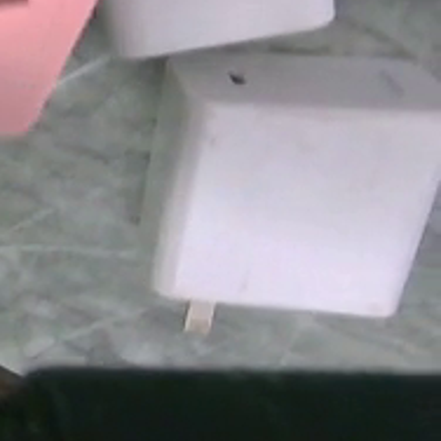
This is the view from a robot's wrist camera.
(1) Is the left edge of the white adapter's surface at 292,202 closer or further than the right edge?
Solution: closer
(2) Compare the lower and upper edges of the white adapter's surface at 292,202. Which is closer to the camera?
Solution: upper
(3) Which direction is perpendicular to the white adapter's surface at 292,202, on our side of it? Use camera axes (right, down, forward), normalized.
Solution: x=0.21, y=0.56, z=-0.80
